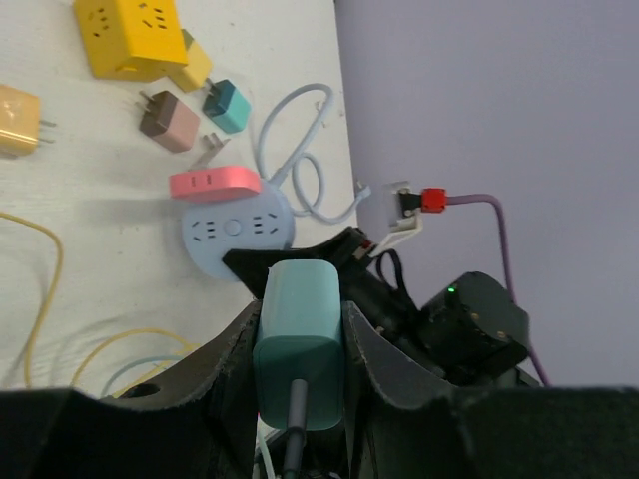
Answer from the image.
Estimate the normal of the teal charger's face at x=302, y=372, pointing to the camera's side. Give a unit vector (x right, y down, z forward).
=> x=0.00, y=0.33, z=-0.94
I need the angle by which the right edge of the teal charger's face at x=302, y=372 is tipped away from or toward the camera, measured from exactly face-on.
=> Toward by 2°.
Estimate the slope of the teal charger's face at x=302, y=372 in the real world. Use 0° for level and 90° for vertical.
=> 61°.
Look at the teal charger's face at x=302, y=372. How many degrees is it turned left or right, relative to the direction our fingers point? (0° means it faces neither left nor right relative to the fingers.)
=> 0°.
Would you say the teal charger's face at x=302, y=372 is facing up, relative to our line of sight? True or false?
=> False.
